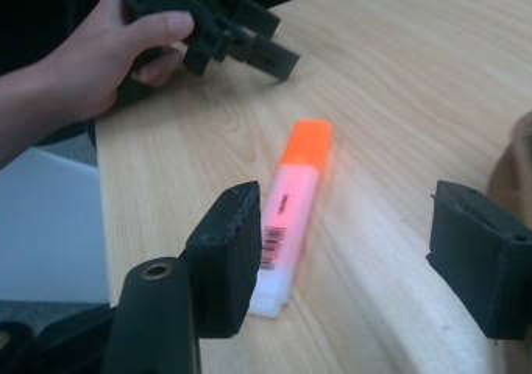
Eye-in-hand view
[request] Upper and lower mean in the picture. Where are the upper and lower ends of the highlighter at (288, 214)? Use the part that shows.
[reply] (311, 117) and (264, 316)
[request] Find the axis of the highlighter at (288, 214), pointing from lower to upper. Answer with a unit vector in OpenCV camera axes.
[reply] x=0.24, y=-0.80, z=0.55
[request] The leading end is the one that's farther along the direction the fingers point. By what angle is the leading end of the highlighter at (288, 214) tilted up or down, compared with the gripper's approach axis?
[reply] 36° up
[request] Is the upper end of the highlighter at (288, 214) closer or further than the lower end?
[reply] Further
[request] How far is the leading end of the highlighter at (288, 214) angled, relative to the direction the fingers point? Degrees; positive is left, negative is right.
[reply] -11
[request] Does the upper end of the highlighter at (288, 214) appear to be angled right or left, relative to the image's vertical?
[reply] Right
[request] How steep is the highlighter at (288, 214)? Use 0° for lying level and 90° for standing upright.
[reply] 3°
